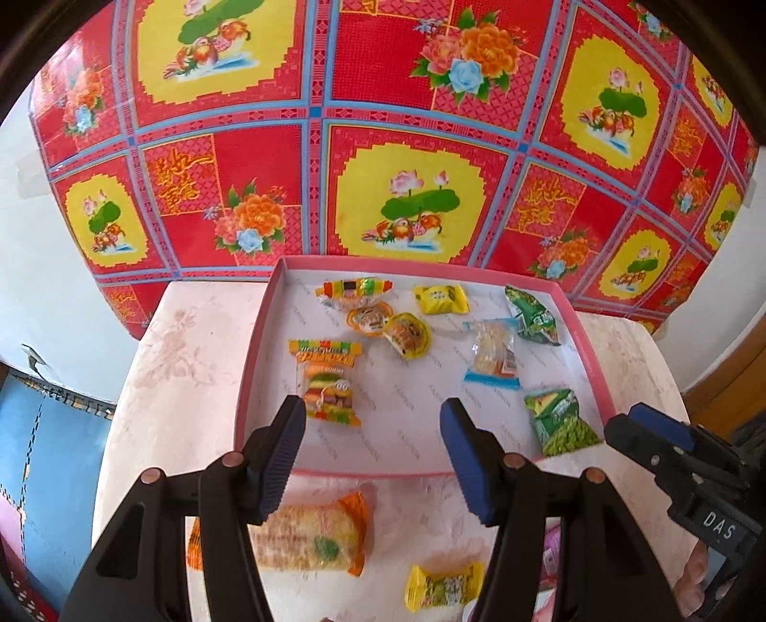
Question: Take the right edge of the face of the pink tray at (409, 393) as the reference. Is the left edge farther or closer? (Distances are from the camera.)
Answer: Closer.

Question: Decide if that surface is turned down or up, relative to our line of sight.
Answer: Up.

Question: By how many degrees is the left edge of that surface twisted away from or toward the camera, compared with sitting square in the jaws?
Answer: 6 degrees toward the camera.

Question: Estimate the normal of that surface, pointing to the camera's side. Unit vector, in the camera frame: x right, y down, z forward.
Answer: (0.15, -0.64, -0.75)

